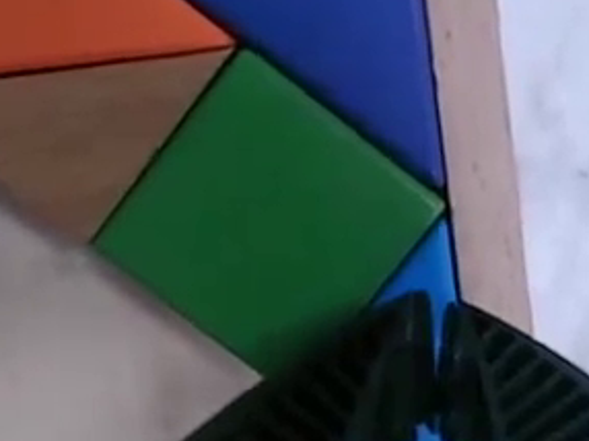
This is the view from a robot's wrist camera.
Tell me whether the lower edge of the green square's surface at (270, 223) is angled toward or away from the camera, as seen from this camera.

away

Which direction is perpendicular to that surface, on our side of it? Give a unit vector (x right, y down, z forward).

(-0.13, 0.17, -0.98)

